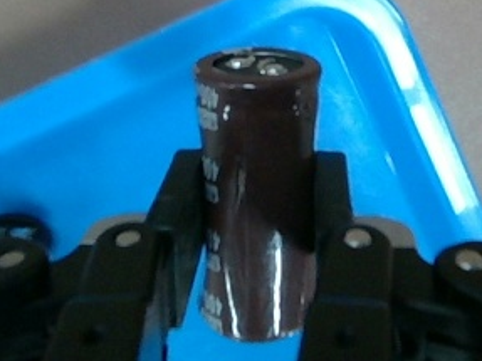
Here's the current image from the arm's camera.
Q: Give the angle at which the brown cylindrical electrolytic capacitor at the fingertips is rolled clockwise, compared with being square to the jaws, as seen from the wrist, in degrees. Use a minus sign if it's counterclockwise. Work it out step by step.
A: Ends: lower (264, 340); upper (253, 49)
Axis, upper to lower (right, down, forward): [0.05, 0.91, 0.41]
Fingers: [0.09, -0.39, 0.92]
Result: -1
